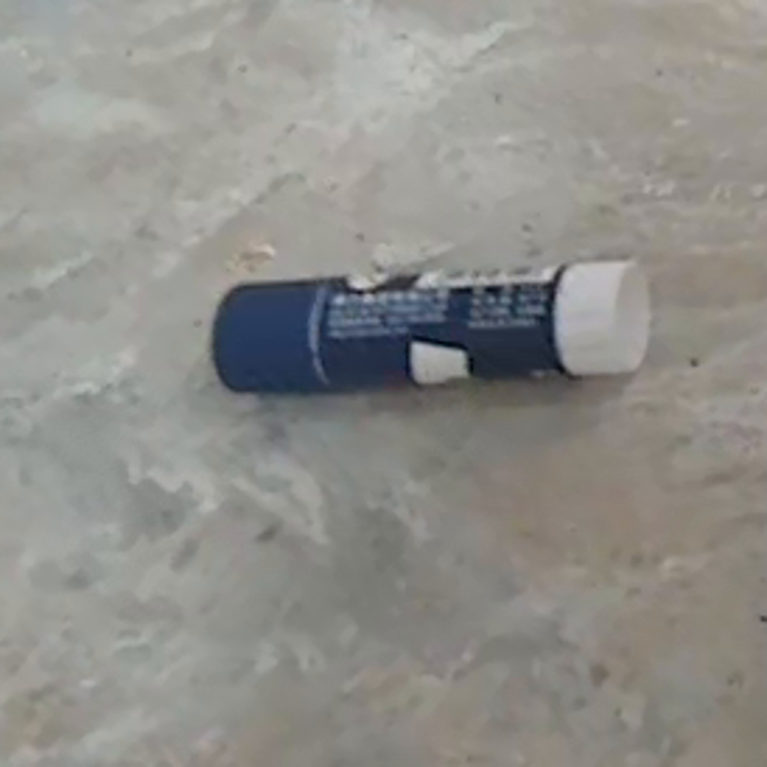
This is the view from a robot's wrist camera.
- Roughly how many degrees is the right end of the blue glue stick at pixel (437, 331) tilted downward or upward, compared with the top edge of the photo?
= 2° upward
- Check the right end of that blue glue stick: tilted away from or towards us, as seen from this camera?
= towards us
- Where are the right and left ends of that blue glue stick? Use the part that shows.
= (648, 323) and (208, 341)
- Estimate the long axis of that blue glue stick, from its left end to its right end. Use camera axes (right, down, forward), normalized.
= [0.90, 0.00, -0.43]
